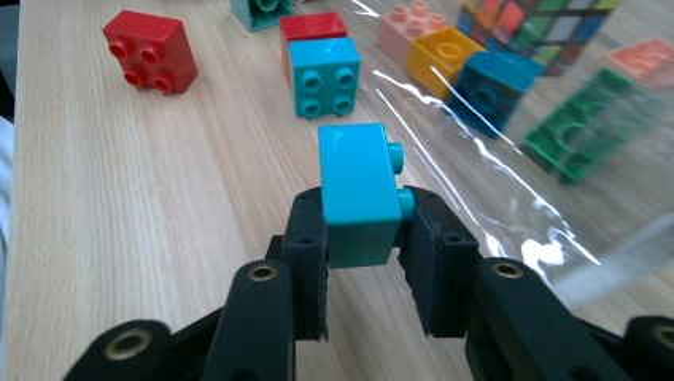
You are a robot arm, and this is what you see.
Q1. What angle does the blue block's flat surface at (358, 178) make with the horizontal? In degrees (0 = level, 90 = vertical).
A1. 7°

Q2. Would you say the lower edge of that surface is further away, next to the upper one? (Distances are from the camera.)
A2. no

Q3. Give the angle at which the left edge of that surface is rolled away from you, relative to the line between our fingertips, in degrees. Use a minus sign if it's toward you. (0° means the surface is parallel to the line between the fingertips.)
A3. 2

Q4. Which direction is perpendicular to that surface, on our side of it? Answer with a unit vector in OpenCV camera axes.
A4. (-0.02, -0.47, -0.88)

